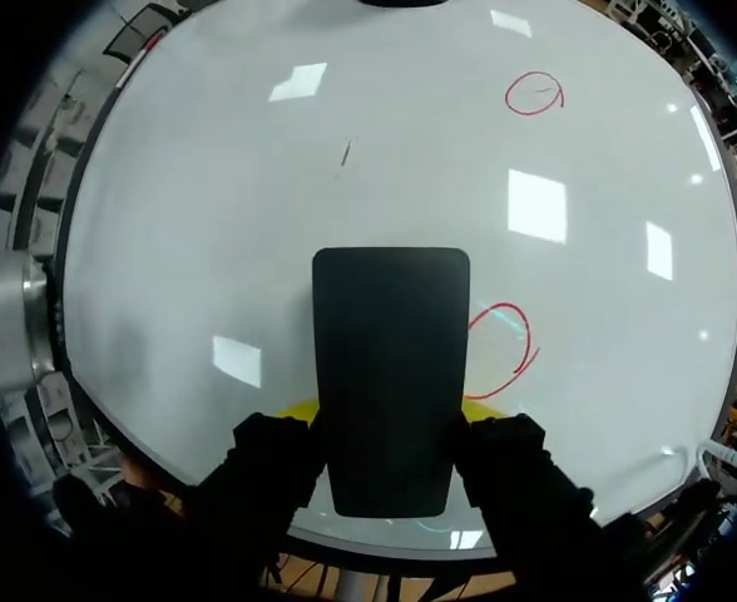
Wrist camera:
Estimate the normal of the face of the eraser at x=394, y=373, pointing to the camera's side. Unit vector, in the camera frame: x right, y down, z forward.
x=-0.07, y=0.09, z=-0.99

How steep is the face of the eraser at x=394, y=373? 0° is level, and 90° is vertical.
6 degrees

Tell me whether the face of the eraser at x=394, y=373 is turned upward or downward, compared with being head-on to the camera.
down

